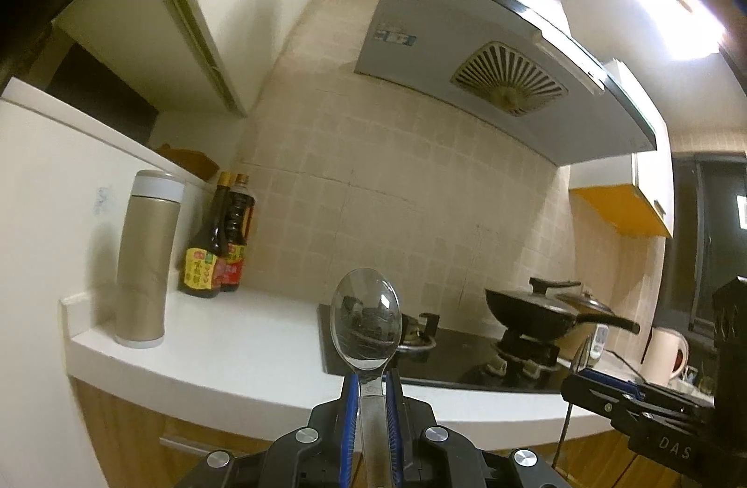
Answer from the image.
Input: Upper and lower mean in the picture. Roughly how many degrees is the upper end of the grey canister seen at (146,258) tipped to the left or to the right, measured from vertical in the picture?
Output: 6° right
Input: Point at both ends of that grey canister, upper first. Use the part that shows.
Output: (163,171) and (143,348)
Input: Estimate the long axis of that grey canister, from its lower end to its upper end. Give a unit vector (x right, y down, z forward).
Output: [0.22, -0.97, 0.04]
